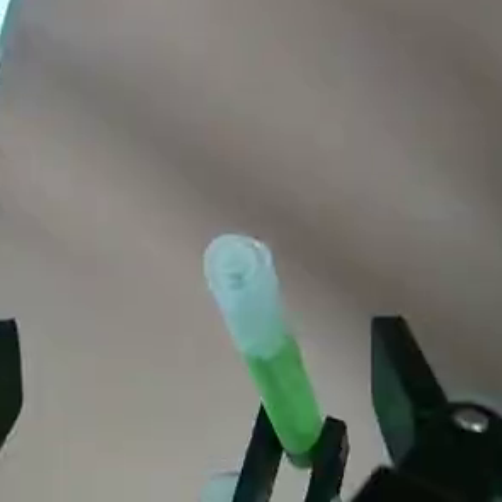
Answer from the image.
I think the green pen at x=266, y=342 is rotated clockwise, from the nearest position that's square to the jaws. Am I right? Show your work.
Ends: lower x=312, y=462; upper x=224, y=234
Axis, upper to lower (right, down, forward): x=0.26, y=0.69, z=0.67
Fingers: x=-0.02, y=-0.34, z=0.94
Result: no
